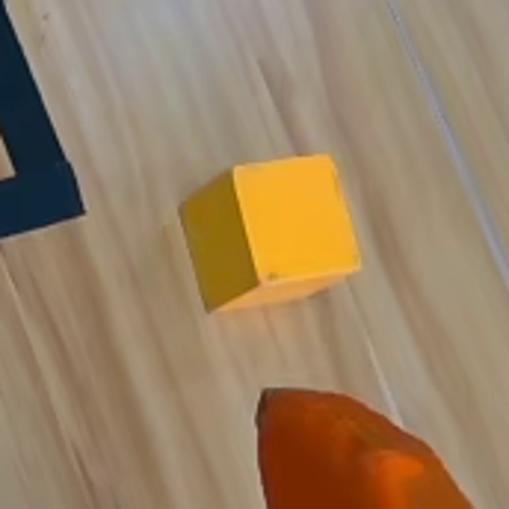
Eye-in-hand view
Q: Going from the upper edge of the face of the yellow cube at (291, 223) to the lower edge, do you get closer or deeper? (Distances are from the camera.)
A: closer
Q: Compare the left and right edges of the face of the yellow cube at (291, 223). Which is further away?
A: right
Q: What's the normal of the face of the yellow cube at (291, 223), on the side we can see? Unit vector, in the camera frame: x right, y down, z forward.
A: x=0.46, y=-0.27, z=-0.85
